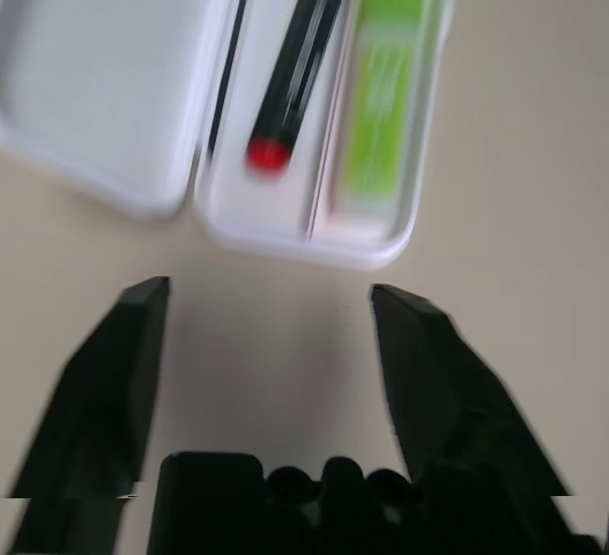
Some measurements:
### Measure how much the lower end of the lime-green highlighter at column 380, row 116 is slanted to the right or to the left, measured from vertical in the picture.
Left by 6 degrees.

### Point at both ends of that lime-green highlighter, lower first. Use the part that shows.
column 369, row 216 and column 393, row 0

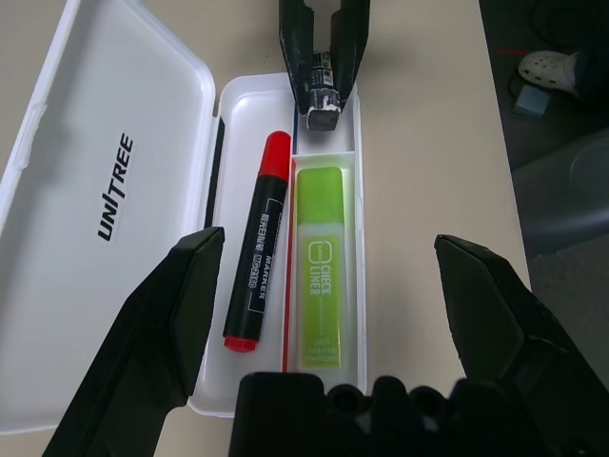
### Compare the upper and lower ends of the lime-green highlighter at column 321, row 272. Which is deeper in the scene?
Upper.

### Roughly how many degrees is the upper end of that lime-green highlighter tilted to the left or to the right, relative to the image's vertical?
Left by 1 degree.

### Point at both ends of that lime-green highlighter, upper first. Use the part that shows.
column 320, row 167 and column 323, row 383

